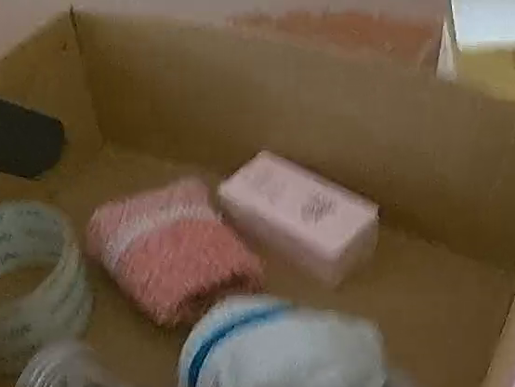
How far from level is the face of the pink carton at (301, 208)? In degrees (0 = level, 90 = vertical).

4 degrees

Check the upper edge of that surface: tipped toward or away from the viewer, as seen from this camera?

away from the viewer

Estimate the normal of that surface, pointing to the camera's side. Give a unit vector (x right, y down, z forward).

x=-0.11, y=-0.71, z=-0.69

